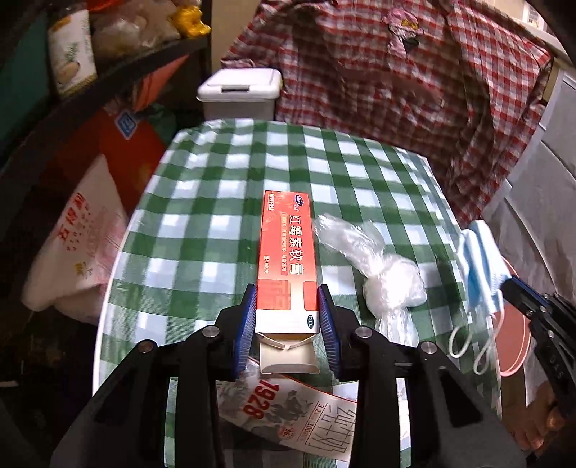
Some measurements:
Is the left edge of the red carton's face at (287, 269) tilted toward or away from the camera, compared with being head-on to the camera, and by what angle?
toward by 7 degrees
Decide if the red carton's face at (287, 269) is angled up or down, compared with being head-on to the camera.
up
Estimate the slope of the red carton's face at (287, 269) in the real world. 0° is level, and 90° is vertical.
2 degrees
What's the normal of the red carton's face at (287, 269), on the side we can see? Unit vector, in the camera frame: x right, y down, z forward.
[0.12, -0.59, -0.80]
